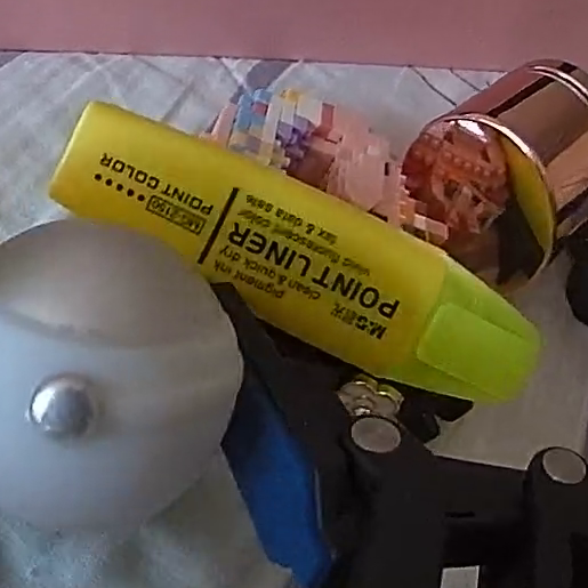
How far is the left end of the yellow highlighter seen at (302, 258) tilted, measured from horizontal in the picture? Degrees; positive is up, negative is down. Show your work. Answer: Ends: left (72, 134); right (525, 381)
Result: 29
